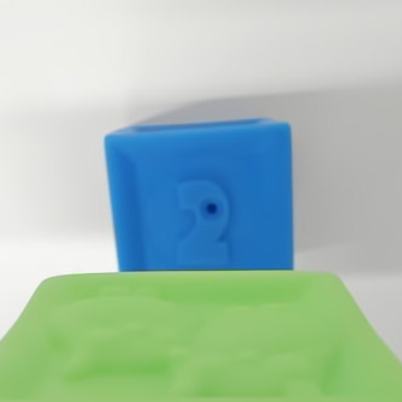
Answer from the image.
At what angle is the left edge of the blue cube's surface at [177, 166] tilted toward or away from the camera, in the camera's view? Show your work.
Normal (right, down, forward): x=0.00, y=0.21, z=-0.98
Result: 2° away from the camera
